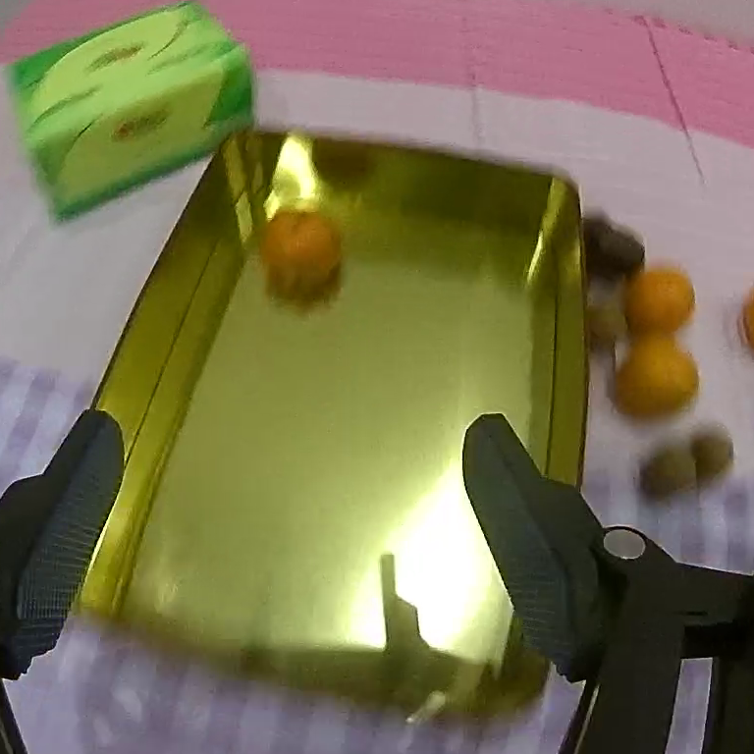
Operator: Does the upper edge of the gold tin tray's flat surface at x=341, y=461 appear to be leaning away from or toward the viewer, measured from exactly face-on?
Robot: Away from the viewer
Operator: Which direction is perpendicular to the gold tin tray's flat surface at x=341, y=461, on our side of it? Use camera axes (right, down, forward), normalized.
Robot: [0.03, -0.43, -0.90]
